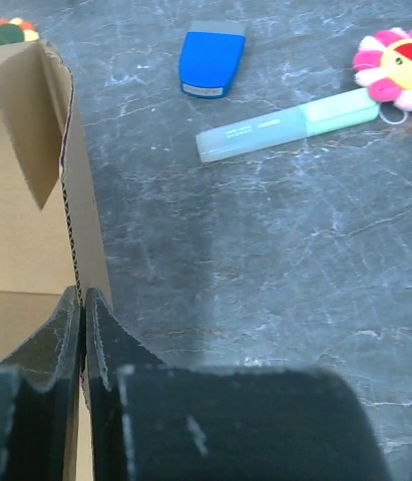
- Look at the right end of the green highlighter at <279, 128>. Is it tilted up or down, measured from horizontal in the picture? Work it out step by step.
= Ends: right <378, 101>; left <198, 150>
Result: up
